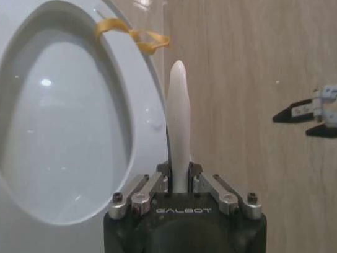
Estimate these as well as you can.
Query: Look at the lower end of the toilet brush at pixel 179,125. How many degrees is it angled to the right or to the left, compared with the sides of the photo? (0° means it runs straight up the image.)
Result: 2° right
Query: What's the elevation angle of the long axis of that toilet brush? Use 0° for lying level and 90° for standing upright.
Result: 18°
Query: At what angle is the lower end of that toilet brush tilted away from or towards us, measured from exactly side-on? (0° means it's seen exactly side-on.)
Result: 3° away
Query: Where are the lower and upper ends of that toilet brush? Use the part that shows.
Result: 181,193 and 177,60
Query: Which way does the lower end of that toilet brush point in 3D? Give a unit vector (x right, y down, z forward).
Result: [0.04, 1.00, 0.04]
